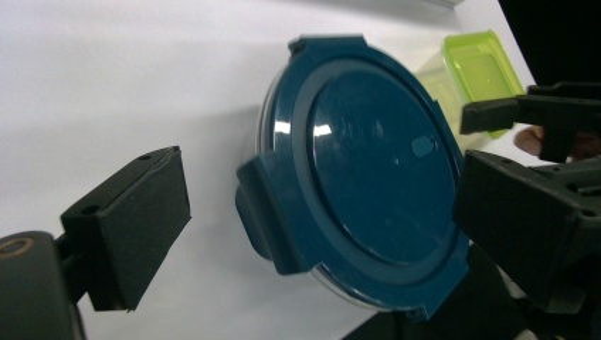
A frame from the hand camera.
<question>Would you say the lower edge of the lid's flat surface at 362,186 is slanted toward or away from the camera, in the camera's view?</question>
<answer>toward the camera</answer>
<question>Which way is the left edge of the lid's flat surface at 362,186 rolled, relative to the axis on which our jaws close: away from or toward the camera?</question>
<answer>toward the camera</answer>
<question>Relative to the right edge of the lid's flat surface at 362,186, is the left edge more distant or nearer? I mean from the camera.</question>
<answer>nearer</answer>
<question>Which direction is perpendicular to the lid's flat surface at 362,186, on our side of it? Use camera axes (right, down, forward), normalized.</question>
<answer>x=0.54, y=-0.28, z=-0.80</answer>
